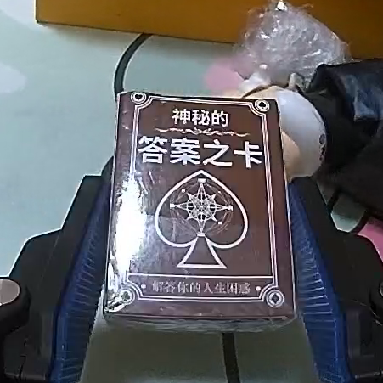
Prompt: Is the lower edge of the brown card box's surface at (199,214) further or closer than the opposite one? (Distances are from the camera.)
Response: closer

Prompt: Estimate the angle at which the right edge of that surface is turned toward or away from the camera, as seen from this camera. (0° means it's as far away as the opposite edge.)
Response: away from the camera by 7 degrees

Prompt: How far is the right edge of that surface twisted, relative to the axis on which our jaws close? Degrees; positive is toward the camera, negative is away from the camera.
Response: -5

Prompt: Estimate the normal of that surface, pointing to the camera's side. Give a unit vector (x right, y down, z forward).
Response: (0.10, -0.37, -0.92)

